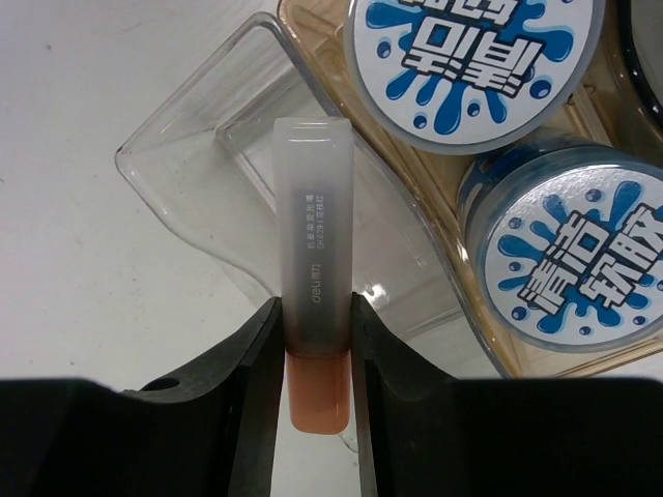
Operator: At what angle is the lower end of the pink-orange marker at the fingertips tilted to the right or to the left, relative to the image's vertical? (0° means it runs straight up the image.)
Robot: 1° right
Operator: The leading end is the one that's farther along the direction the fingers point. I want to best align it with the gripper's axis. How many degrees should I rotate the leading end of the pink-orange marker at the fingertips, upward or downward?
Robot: Turn it 62° down
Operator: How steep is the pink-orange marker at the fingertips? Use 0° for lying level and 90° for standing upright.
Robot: 1°
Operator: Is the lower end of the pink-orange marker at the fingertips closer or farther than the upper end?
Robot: Farther
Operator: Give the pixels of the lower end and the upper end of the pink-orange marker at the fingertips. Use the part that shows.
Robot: (x=317, y=433) and (x=313, y=118)
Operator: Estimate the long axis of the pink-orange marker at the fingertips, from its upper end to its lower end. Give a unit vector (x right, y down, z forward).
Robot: x=0.00, y=0.93, z=0.37
